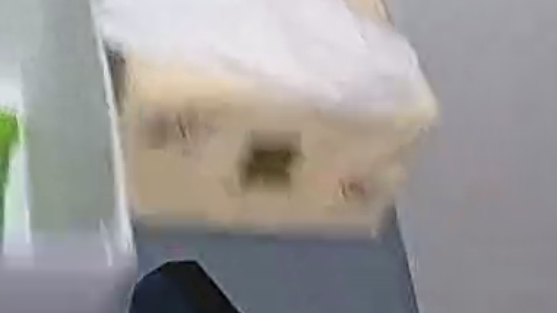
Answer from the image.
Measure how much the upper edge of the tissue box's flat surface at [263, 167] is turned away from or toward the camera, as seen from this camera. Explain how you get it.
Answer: Normal (right, down, forward): (0.20, 0.71, -0.68)
Result: Toward by 47 degrees.
